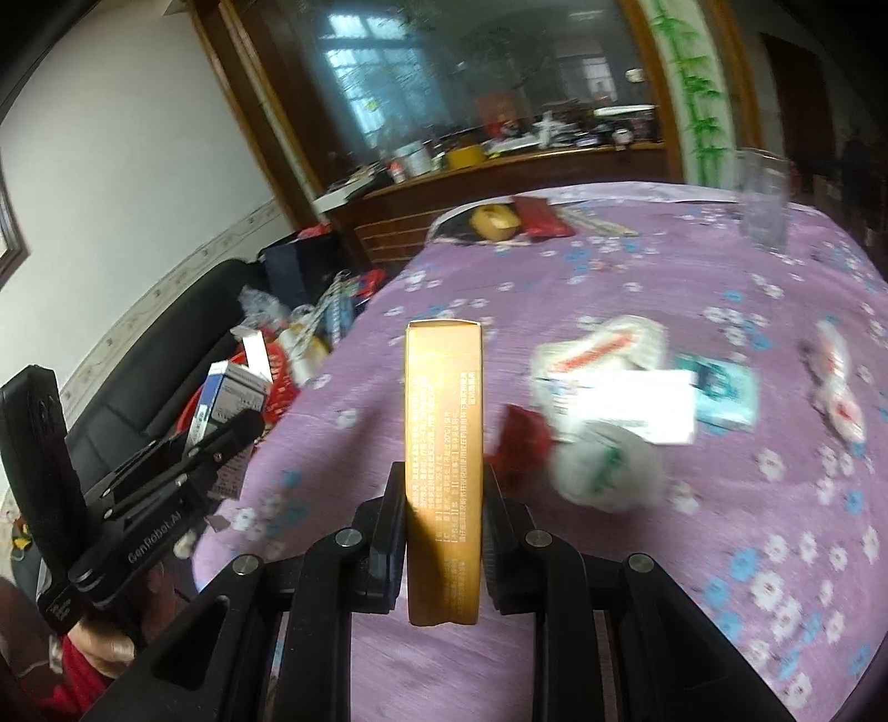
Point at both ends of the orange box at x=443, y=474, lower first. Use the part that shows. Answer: x=446, y=626 and x=440, y=319
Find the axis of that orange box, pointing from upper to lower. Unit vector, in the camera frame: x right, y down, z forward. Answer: [0.02, 0.98, -0.21]
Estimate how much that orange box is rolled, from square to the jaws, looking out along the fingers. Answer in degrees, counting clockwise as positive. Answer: -1
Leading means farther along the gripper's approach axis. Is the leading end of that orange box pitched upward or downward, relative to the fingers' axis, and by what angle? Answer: up by 67 deg
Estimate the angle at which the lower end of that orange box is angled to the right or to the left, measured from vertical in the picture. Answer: right by 1 deg
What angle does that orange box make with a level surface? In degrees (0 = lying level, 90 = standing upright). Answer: 36 deg
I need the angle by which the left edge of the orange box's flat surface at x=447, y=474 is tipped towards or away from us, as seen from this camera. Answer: away by 3 deg
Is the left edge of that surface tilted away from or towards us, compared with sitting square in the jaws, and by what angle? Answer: away by 5 deg
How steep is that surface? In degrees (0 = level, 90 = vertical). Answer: 40 deg
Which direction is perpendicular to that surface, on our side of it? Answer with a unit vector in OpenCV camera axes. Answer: [-0.07, -0.21, -0.98]
